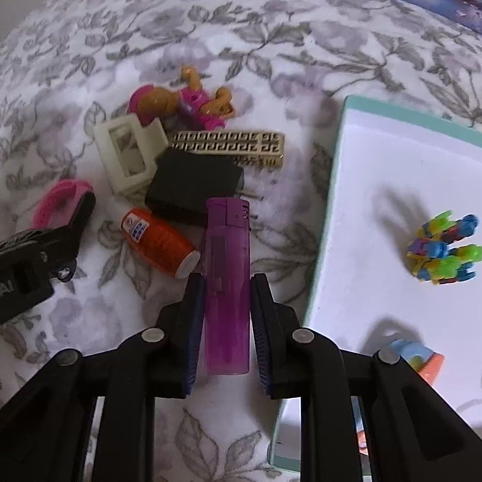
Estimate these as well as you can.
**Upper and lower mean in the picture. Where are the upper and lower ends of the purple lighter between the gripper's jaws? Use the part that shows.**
(225, 197) and (227, 374)

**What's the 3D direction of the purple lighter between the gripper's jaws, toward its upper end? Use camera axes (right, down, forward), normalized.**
(-0.02, -0.99, 0.13)

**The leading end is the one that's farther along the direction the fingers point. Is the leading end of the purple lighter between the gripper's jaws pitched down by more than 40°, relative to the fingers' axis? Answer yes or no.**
No

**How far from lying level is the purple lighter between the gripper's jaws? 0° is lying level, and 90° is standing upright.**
8°

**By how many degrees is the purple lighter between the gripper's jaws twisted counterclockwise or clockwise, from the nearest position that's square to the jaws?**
1° counterclockwise

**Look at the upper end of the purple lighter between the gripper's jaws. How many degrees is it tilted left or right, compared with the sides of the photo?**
1° left

